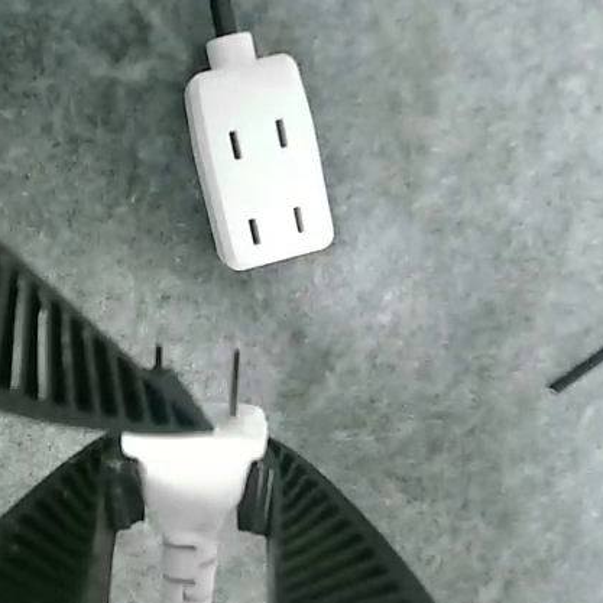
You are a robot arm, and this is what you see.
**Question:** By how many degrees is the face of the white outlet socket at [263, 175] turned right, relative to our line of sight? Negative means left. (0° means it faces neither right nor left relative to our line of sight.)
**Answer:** 11

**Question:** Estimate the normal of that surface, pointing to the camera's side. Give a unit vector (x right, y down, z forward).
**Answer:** [0.24, 0.17, -0.96]

